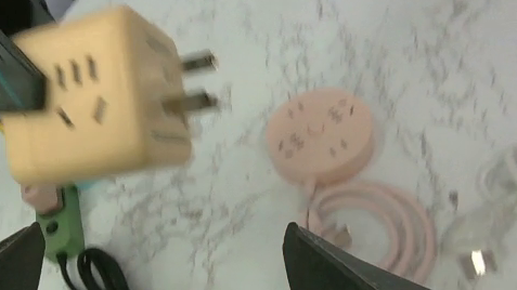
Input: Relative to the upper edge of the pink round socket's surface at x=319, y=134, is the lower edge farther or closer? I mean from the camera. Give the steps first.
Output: Normal (right, down, forward): x=-0.25, y=-0.57, z=-0.78
Result: closer
